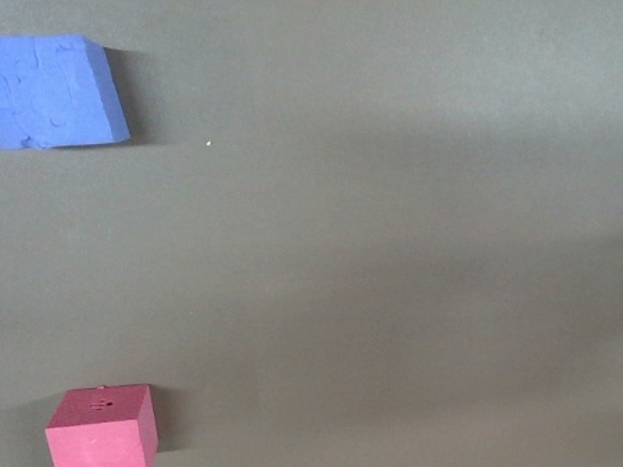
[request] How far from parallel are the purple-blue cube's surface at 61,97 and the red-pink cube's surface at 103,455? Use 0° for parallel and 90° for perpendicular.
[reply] 1 degree.
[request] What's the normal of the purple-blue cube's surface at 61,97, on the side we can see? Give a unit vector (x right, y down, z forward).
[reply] x=0.08, y=0.20, z=-0.98
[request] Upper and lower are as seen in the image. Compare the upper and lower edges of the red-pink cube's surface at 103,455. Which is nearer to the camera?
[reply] Upper.
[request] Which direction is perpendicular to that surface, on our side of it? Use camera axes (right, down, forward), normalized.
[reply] x=0.11, y=0.20, z=-0.97
